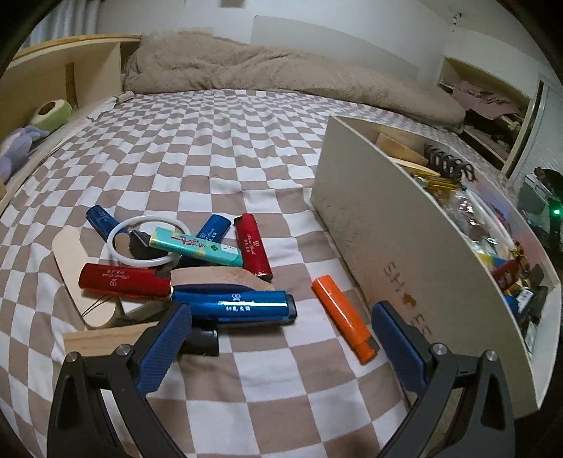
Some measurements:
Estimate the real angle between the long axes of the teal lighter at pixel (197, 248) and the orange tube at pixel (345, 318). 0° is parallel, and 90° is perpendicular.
76°
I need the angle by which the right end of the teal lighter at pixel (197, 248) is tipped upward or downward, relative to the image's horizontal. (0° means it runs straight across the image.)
downward by 15°
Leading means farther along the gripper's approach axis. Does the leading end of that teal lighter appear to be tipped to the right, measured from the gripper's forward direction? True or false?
true
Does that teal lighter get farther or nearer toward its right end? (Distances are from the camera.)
farther
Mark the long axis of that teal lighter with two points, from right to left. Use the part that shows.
(243, 260) and (151, 235)
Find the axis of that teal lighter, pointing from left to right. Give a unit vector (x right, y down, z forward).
(0.83, 0.29, 0.48)
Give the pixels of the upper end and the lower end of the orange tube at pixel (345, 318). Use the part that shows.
(318, 277) and (371, 359)
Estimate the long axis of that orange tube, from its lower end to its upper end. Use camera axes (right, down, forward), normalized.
(-0.43, -0.64, 0.64)
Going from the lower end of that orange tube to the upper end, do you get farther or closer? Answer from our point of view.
farther
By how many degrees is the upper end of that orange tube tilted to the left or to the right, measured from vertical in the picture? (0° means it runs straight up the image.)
to the left by 33°
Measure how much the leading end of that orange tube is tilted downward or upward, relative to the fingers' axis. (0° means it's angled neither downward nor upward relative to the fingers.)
upward by 33°
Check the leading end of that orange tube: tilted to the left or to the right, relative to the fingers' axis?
to the left
